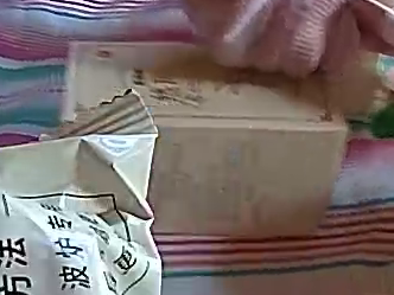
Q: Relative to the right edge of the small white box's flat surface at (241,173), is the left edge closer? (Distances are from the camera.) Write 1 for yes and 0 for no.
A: 1
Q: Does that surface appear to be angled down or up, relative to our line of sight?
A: down
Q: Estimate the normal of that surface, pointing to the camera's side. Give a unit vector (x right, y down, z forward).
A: x=0.09, y=0.60, z=-0.80
